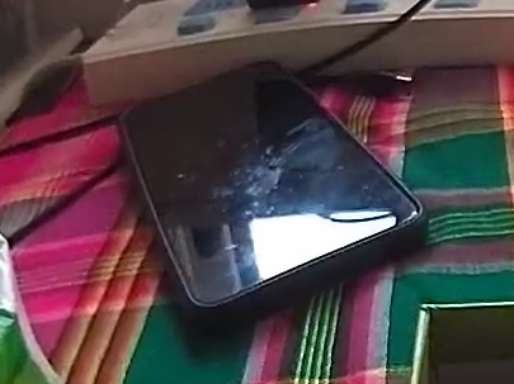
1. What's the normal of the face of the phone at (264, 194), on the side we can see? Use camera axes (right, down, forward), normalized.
[-0.21, -0.84, -0.50]
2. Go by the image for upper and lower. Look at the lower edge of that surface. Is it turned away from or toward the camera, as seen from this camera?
Toward the camera.
